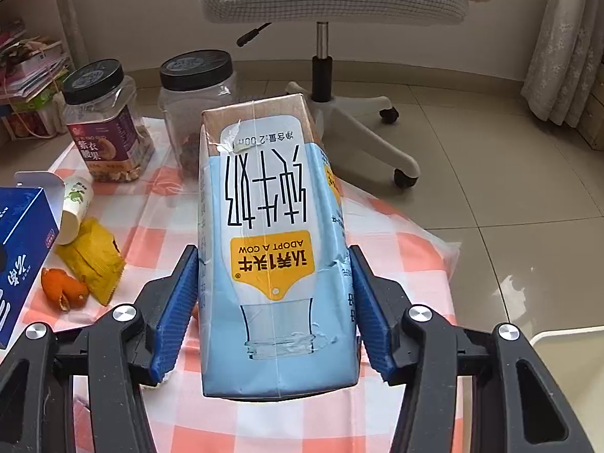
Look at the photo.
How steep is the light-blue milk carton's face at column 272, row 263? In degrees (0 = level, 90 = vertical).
18°

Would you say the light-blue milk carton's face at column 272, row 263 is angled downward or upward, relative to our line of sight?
Up

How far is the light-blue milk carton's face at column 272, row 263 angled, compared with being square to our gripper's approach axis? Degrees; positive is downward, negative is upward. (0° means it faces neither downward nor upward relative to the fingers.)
-45

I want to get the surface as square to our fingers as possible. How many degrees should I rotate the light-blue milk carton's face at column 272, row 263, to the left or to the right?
Turn it 8° right

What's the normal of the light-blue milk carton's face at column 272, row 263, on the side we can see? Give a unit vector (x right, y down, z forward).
x=-0.02, y=-0.36, z=-0.93

